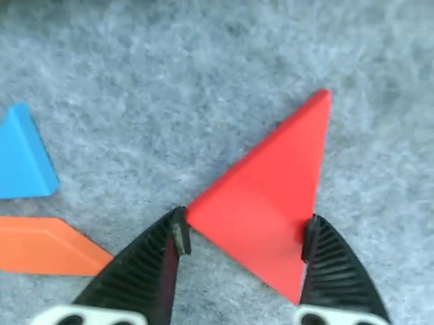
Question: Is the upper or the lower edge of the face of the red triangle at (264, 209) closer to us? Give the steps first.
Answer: Normal (right, down, forward): [0.02, 0.44, -0.90]
Result: upper

